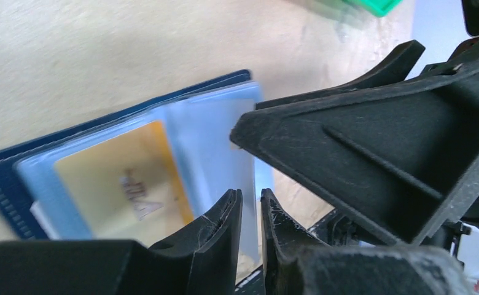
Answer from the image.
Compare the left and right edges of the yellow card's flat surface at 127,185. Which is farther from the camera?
Right.
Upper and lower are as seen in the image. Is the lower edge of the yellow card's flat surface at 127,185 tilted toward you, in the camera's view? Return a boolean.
False
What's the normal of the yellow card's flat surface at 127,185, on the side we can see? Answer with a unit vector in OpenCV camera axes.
(0.69, 0.21, -0.69)
